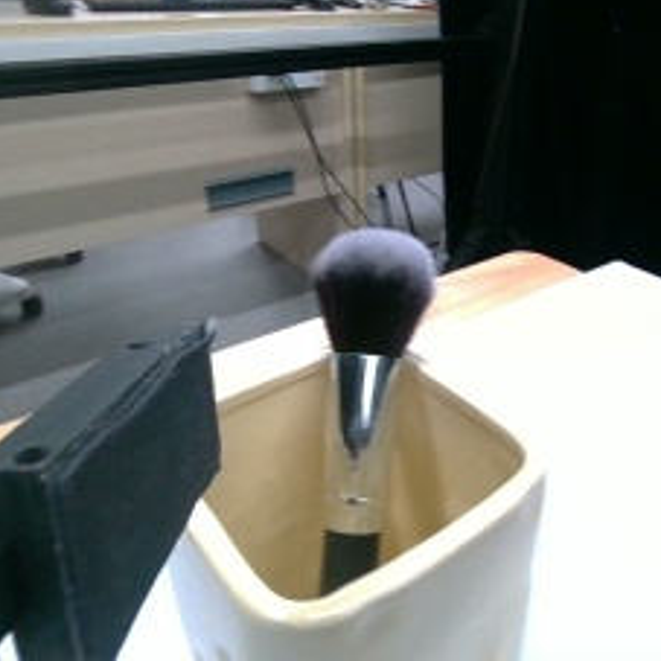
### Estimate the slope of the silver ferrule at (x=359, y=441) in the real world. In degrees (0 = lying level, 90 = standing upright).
67°.

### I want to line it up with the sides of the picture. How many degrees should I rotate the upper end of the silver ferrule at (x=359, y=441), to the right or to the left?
Turn it to the left by 3°.

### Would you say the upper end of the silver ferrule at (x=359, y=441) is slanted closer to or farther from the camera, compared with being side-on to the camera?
Closer to the camera.

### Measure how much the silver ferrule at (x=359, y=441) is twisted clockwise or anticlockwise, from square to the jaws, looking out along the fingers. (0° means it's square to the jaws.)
Clockwise by 4°.

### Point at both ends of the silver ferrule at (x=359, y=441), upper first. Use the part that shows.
(x=364, y=355) and (x=354, y=532)

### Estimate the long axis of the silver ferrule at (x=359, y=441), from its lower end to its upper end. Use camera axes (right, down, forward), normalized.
(0.05, -0.99, -0.14)

